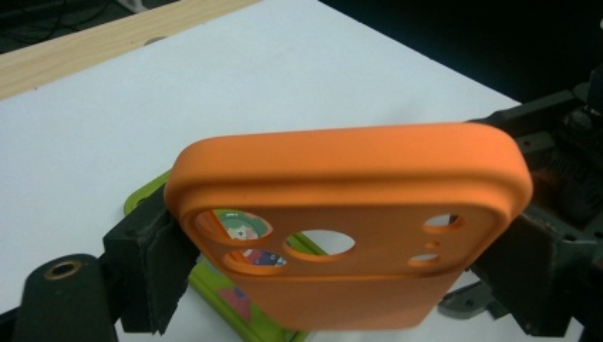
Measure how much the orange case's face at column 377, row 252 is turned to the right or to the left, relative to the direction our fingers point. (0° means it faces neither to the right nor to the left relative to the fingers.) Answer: 3° left
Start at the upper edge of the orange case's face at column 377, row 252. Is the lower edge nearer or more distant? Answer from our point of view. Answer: More distant
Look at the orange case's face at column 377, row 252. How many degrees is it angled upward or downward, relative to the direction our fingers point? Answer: 33° down
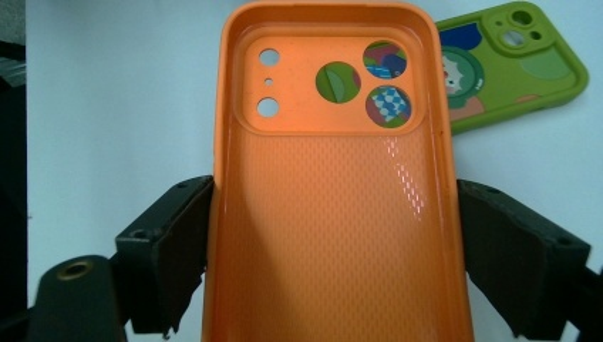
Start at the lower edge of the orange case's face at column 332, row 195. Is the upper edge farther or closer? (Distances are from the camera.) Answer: Farther
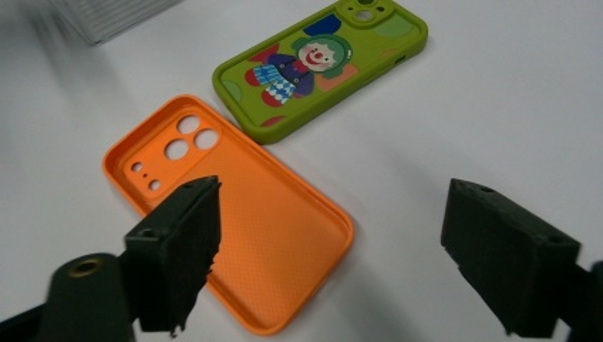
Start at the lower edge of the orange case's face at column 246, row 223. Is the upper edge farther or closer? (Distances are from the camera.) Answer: Farther
